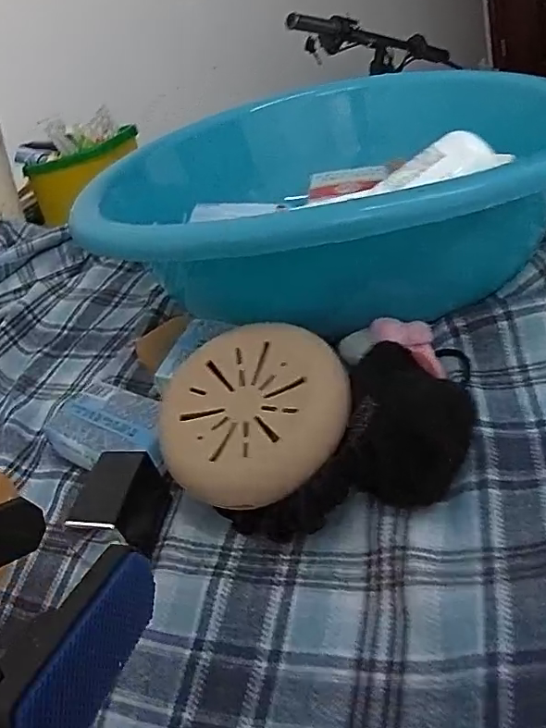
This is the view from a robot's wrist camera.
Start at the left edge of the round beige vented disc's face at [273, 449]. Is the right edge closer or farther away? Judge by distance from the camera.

Closer.

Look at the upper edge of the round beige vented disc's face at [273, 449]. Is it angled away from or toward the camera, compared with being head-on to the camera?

Away.

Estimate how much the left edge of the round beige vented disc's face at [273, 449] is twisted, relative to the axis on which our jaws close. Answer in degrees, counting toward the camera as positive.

-13

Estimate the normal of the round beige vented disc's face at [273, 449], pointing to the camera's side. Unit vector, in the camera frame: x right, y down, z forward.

x=-0.38, y=-0.55, z=-0.75

